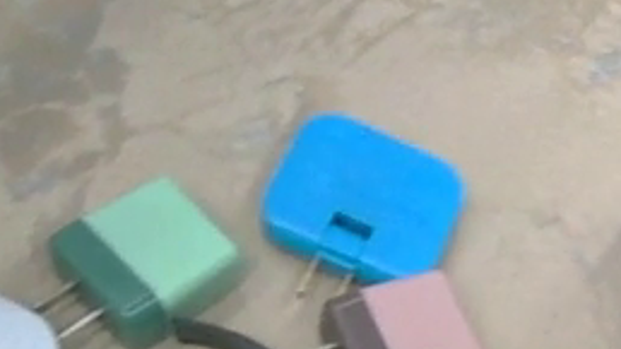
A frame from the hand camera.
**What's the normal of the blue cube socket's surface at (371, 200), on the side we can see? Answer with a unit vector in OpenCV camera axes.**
[0.08, -0.50, -0.86]

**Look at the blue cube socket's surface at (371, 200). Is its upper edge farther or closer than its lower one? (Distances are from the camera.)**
farther

